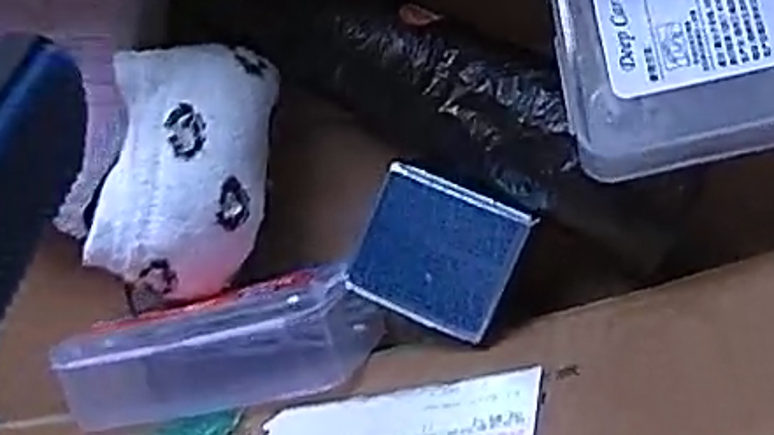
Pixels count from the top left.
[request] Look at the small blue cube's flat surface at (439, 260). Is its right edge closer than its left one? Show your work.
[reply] Normal (right, down, forward): x=-0.30, y=0.10, z=-0.95
Result: Yes
